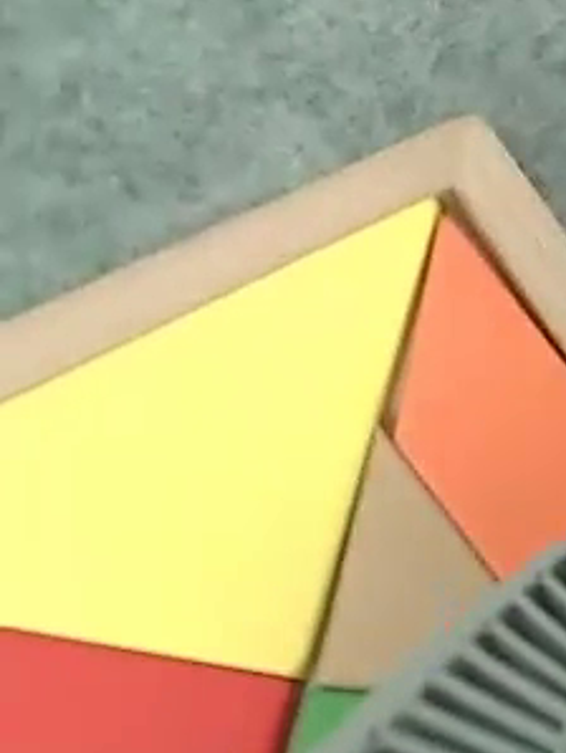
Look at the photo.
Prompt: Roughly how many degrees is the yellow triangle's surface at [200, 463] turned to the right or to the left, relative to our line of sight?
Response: 14 degrees left

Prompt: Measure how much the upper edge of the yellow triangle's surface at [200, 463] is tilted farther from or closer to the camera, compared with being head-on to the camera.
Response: 16 degrees farther

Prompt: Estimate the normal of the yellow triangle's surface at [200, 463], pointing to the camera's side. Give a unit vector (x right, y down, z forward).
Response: [-0.18, -0.33, -0.93]

